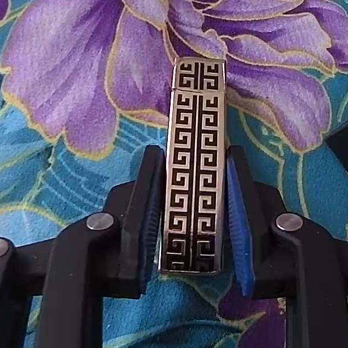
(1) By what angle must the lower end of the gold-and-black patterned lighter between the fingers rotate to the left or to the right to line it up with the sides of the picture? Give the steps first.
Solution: Ends: lower (190, 274); upper (197, 57)
Result: turn it right by 2°
